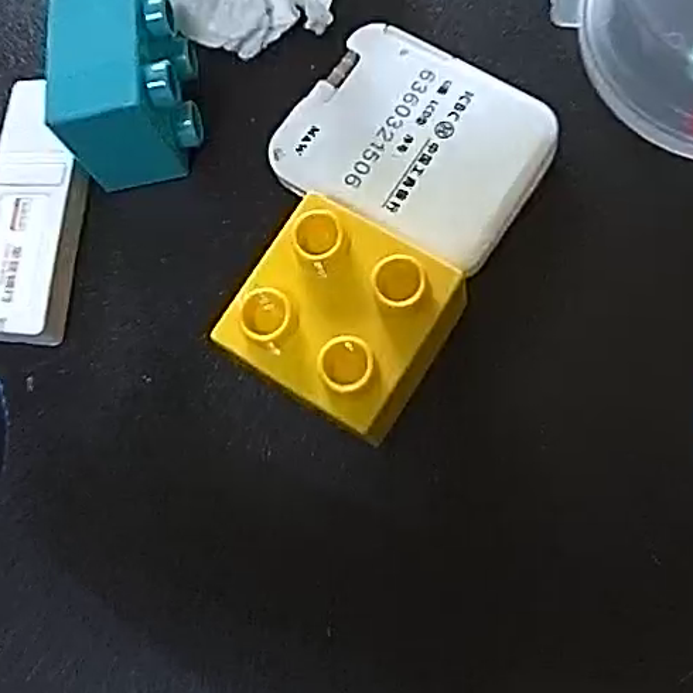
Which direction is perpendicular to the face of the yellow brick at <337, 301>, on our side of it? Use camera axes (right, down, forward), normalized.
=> [-0.11, -0.19, -0.98]
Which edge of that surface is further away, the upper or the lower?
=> upper
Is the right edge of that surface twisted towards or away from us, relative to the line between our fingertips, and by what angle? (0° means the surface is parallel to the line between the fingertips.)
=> towards by 7°
